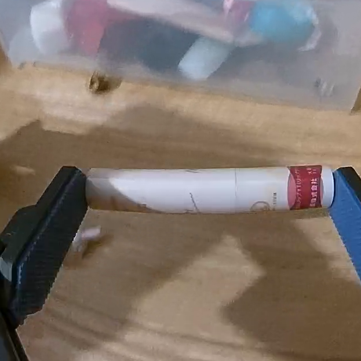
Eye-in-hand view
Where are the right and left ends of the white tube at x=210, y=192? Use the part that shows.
x=333, y=185 and x=86, y=190

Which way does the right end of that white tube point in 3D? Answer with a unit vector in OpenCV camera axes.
[0.99, -0.01, -0.13]

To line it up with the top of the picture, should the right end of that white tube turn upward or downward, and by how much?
turn it downward by 1°

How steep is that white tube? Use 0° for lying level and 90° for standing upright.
2°

